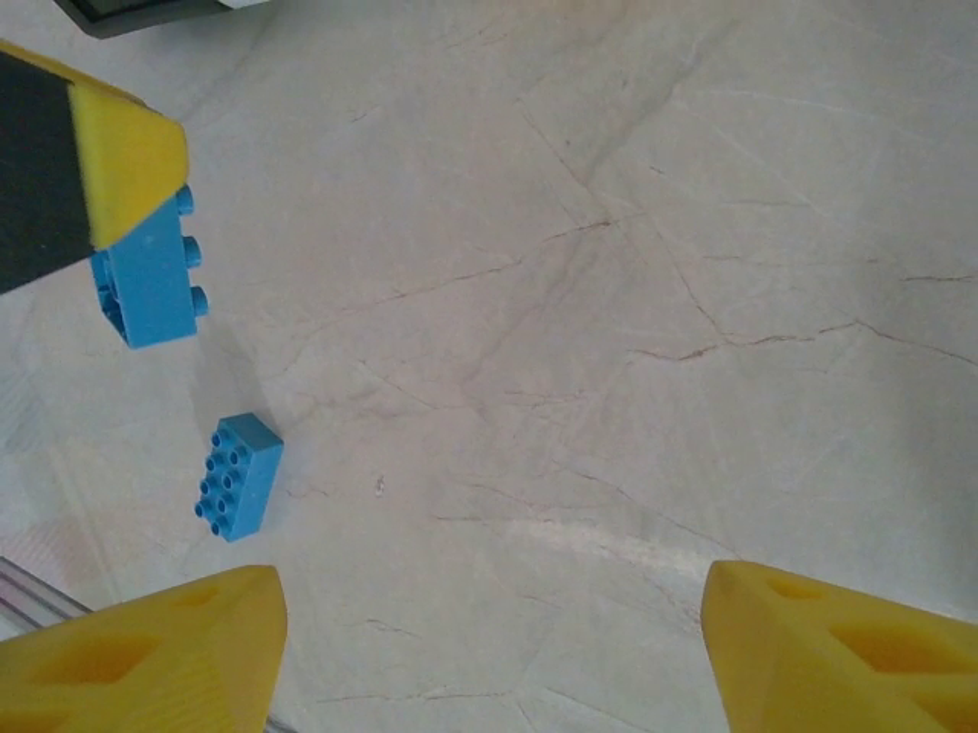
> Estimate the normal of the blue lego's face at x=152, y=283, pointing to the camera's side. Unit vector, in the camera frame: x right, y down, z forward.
[0.42, 0.33, -0.85]
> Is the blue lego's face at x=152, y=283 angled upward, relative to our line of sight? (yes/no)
No.
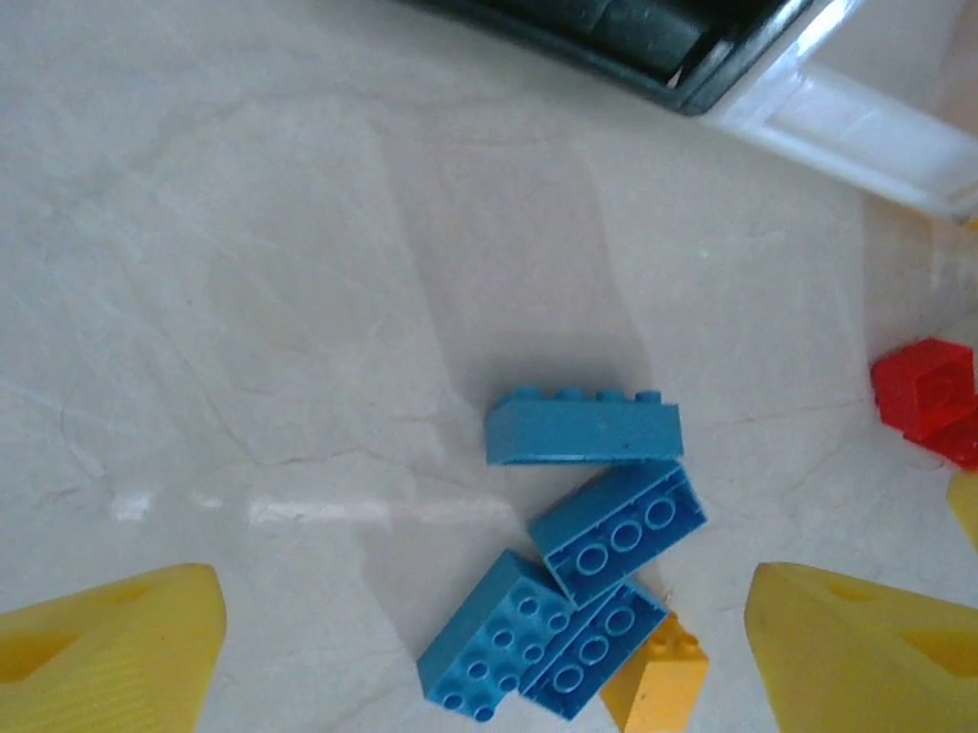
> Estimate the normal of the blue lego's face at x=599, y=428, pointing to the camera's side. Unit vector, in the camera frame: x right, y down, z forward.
[0.30, -0.19, -0.94]
